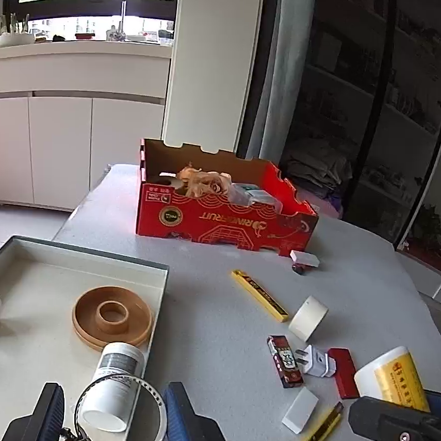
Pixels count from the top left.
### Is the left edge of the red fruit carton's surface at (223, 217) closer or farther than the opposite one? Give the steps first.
Normal (right, down, forward): x=0.18, y=0.52, z=-0.83
Result: Closer.

